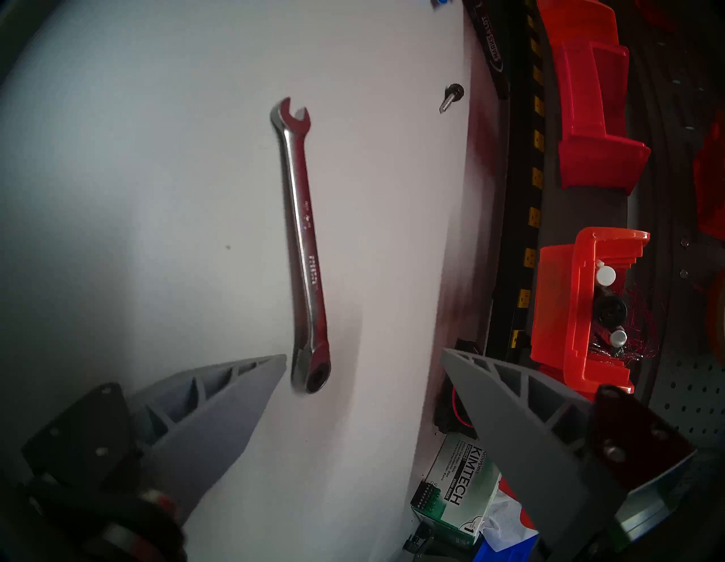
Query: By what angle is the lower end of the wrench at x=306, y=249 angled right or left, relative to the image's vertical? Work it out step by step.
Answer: Ends: lower x=324, y=391; upper x=290, y=97
Result: Right by 7 deg
